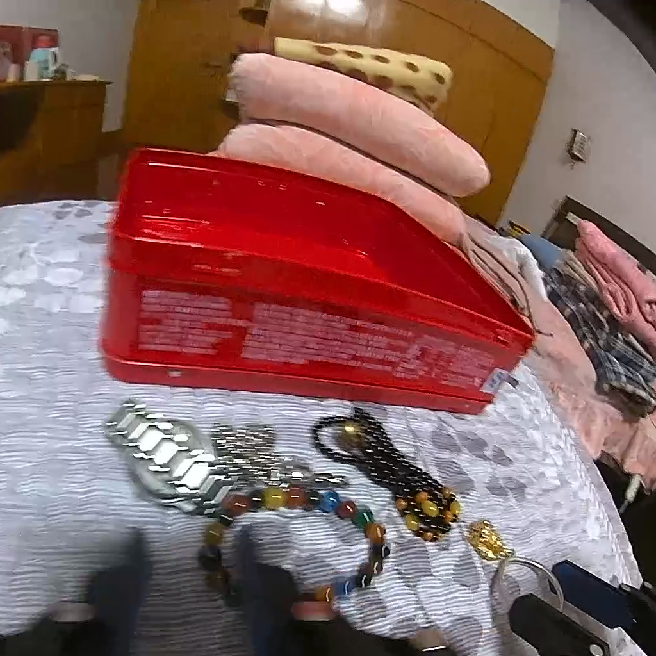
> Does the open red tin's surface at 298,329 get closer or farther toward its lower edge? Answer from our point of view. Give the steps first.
Normal (right, down, forward): x=0.32, y=0.57, z=-0.76
Result: farther
